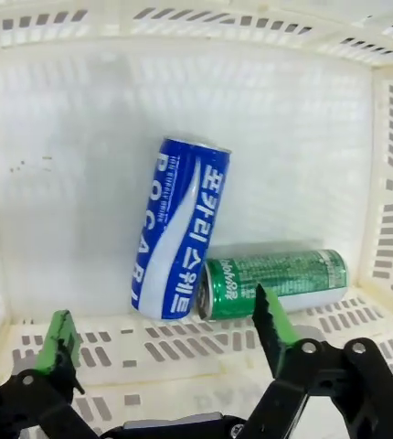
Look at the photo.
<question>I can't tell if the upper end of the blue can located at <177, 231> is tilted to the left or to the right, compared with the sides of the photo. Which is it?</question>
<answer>To the right.</answer>
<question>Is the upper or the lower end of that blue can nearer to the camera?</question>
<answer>The upper end.</answer>
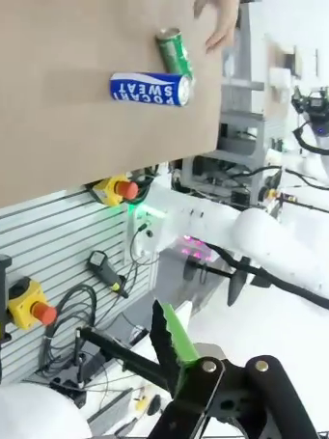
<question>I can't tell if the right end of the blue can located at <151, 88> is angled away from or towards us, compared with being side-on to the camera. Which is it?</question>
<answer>Towards us.</answer>
